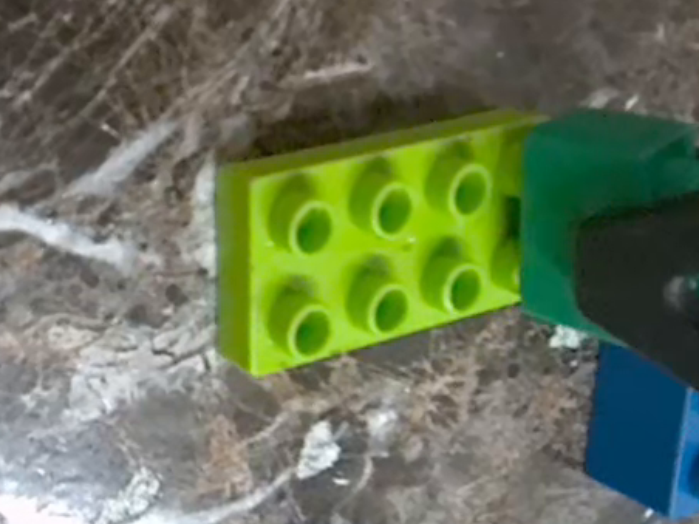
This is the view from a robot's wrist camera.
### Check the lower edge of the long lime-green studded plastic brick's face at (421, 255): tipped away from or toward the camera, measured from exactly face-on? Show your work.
Normal (right, down, forward): x=0.61, y=0.20, z=-0.77
Result: away from the camera

